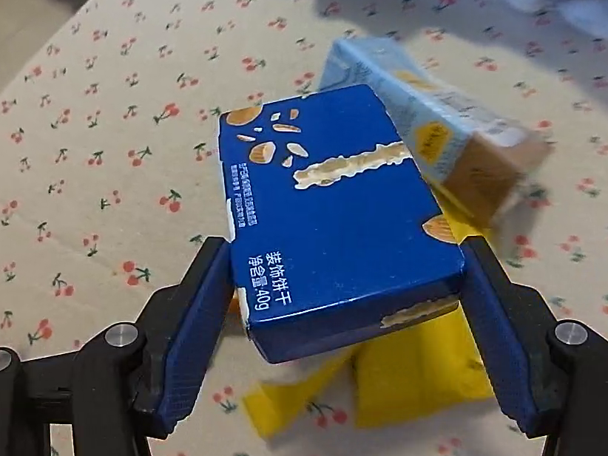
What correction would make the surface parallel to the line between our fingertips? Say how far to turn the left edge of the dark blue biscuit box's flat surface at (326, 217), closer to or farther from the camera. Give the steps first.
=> Normal (right, down, forward): [-0.11, -0.64, -0.76]
Line between the fingertips: [1.00, 0.01, -0.09]
Result: turn it 3 deg closer to the camera
